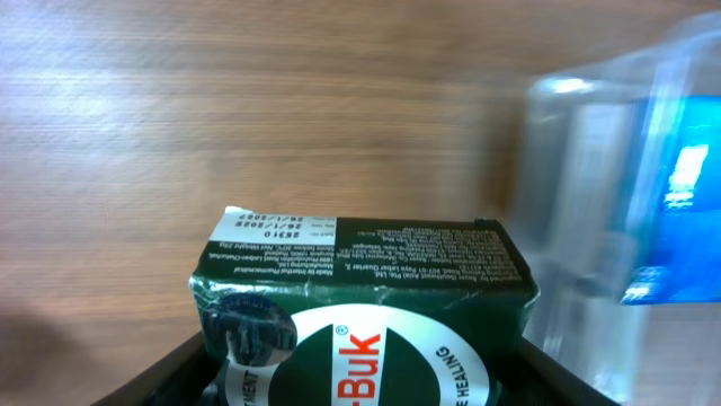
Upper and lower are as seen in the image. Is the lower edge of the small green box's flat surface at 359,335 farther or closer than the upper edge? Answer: farther
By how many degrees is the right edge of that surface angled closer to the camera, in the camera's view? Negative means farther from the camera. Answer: -1
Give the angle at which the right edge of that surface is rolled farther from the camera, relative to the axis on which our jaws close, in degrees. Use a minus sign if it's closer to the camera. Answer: 1
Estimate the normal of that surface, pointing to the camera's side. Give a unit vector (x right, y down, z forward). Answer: x=0.01, y=0.36, z=-0.93
